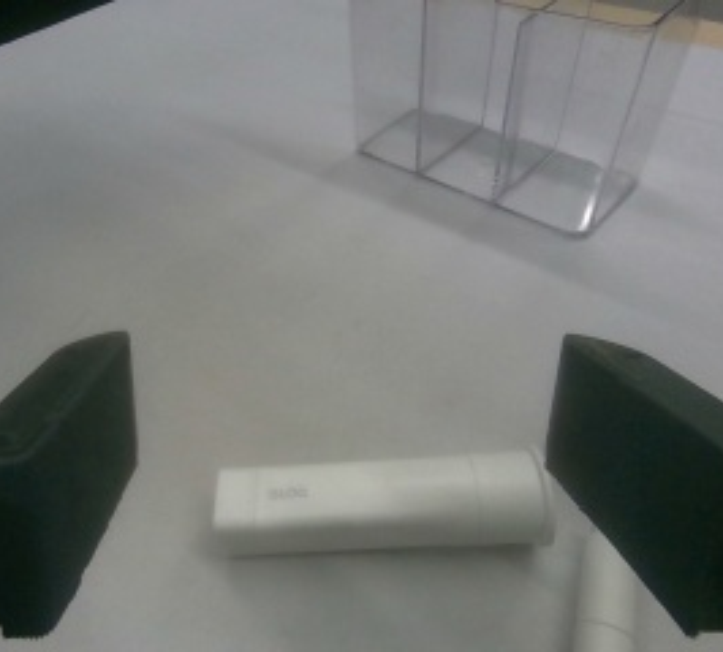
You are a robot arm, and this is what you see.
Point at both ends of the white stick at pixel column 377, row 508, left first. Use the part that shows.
column 213, row 516 and column 553, row 499
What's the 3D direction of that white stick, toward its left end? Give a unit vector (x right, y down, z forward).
(-1.00, 0.08, -0.01)
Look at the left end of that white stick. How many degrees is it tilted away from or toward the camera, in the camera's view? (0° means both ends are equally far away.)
1° toward the camera
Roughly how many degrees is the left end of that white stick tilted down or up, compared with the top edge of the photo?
3° down
